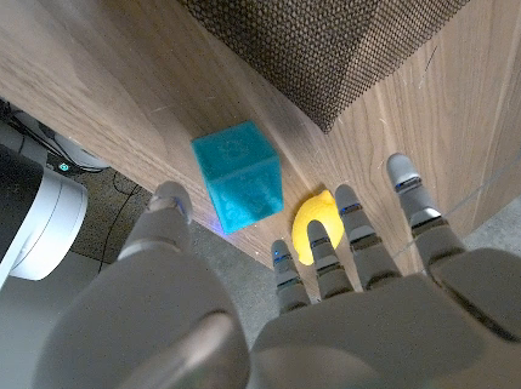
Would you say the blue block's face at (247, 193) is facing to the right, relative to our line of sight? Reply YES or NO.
YES
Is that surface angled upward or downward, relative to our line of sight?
Down
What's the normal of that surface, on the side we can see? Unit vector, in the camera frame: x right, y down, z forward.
(0.39, 0.60, -0.70)
